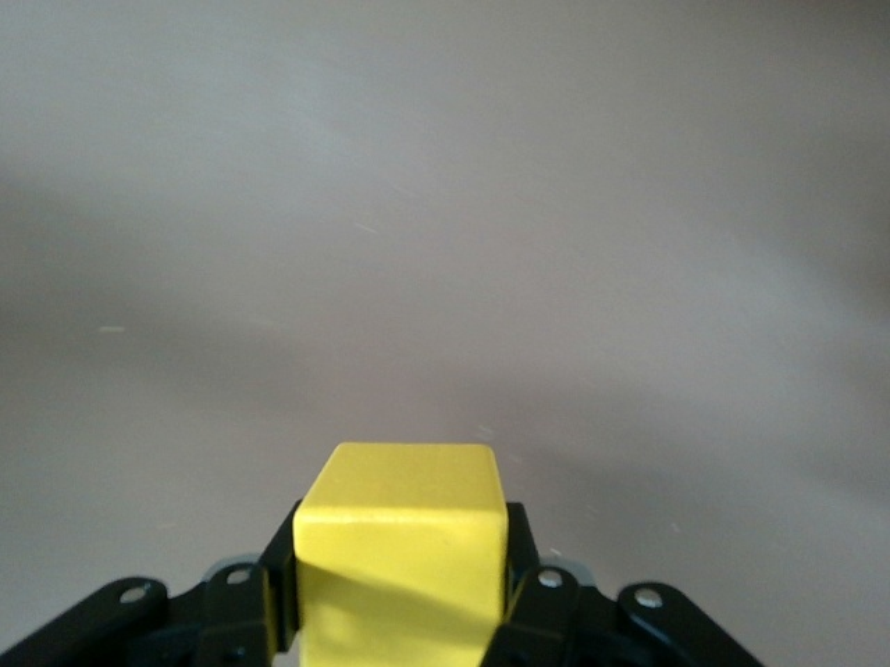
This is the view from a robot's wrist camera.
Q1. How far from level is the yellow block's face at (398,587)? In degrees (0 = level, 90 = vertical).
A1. 4 degrees

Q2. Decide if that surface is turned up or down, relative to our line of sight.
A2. Down

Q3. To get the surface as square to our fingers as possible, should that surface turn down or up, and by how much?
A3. Turn it 1 degree up

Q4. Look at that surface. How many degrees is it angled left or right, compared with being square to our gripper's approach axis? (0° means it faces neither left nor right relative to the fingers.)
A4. 0 degrees

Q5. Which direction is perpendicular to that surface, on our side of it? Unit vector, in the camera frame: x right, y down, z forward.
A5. x=0.00, y=0.13, z=-0.99

